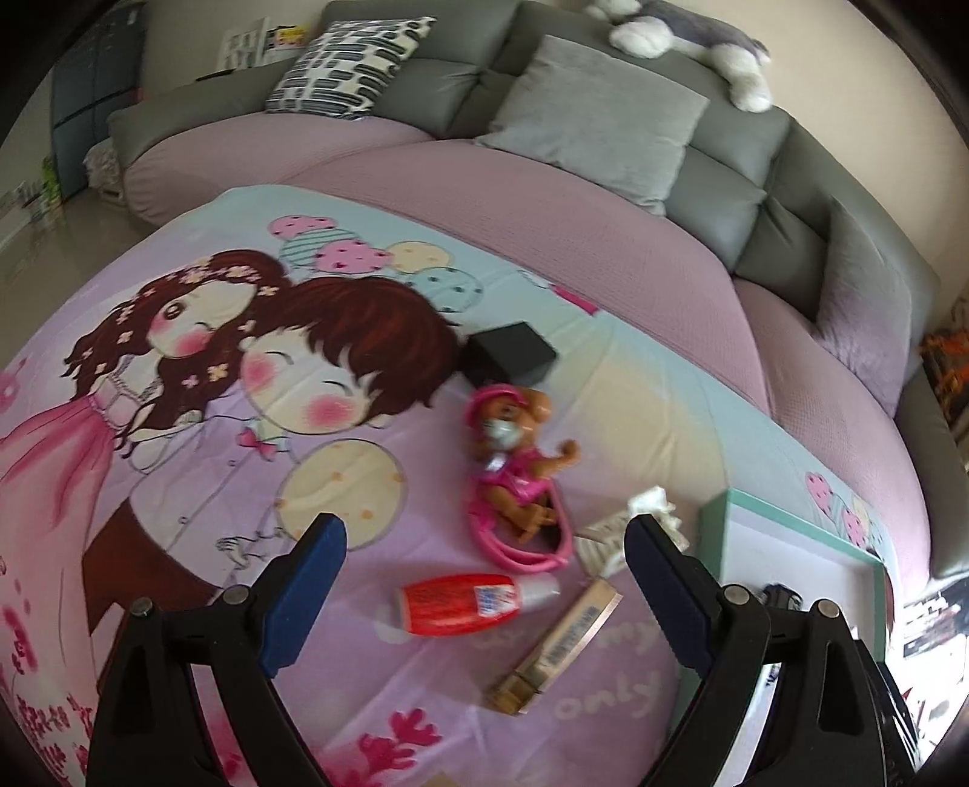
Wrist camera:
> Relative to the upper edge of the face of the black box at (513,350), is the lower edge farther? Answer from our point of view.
no
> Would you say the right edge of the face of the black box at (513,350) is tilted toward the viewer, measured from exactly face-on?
no
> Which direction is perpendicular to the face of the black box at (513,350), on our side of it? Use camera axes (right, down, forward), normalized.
[0.34, -0.63, -0.70]
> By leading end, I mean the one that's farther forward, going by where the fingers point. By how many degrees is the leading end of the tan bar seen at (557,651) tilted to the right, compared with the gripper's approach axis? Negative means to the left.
47
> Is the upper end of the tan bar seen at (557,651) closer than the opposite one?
no
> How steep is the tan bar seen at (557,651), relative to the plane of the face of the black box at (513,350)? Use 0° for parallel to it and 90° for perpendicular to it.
7°
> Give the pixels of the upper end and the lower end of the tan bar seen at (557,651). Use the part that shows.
(612,583) and (498,713)
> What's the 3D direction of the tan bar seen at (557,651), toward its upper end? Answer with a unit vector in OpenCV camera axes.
[0.69, -0.44, 0.58]
